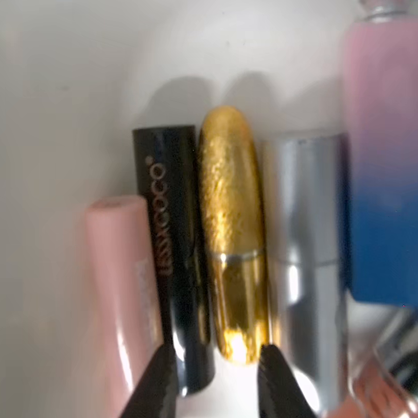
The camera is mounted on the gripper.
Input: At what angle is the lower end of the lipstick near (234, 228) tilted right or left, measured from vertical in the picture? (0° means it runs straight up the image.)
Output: Right by 6 deg
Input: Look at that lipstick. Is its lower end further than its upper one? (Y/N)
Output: Y
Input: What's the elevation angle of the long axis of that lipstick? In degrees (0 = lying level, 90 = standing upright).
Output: 3 deg
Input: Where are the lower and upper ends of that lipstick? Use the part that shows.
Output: (248, 363) and (222, 106)
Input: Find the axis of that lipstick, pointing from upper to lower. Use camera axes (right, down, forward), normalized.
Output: [0.12, 0.97, 0.20]
